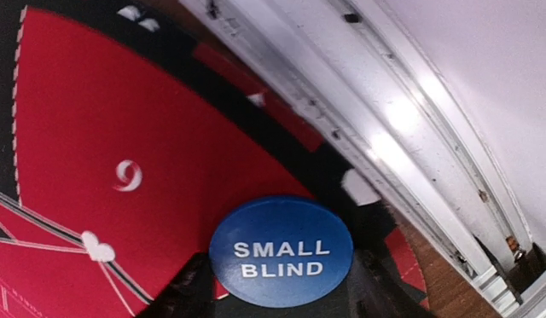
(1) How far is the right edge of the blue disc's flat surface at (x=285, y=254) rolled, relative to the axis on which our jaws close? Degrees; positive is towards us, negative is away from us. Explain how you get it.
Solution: Normal (right, down, forward): x=-0.01, y=0.30, z=-0.95
Line between the fingertips: x=1.00, y=-0.02, z=-0.03
Result: 0
